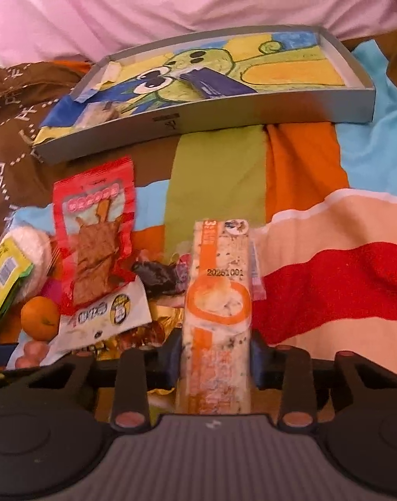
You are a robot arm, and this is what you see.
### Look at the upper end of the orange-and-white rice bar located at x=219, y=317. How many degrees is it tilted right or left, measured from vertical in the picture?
4 deg right

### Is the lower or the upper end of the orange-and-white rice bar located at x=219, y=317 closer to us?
the lower end

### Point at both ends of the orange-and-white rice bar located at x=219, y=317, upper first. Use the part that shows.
x=226, y=219 and x=211, y=415

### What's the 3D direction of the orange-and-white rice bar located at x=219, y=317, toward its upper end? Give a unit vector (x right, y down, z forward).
(0.10, -0.86, 0.50)

